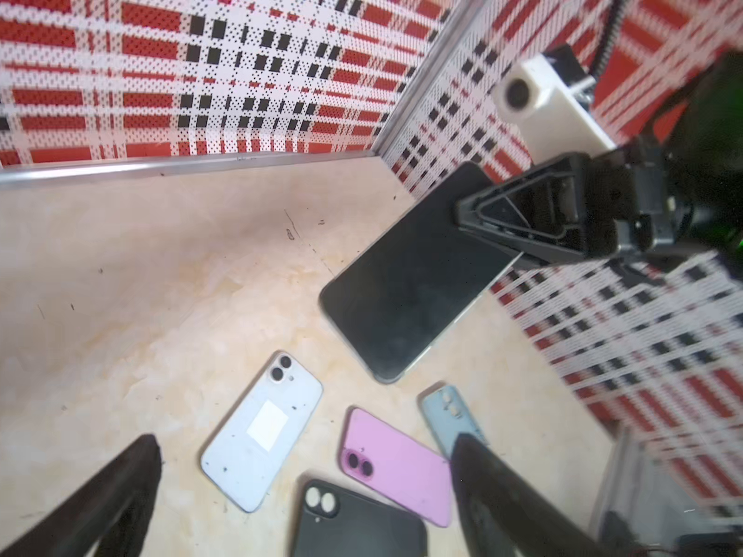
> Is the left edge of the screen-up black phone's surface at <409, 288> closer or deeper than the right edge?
Closer
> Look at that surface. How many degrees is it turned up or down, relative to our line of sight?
Up by 11°
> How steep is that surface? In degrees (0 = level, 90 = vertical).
32°
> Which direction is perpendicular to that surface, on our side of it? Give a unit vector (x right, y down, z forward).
(0.21, -0.22, -0.95)
